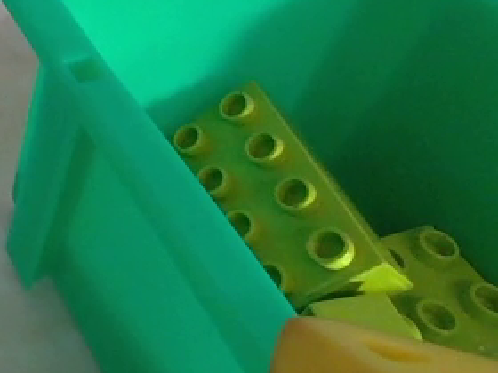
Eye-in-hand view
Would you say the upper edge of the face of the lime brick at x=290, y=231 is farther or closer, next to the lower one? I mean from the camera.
Farther.

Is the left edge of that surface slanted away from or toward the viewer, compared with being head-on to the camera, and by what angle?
7 deg away from the viewer.

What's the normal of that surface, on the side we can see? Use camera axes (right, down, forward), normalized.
[-0.16, -0.50, -0.85]

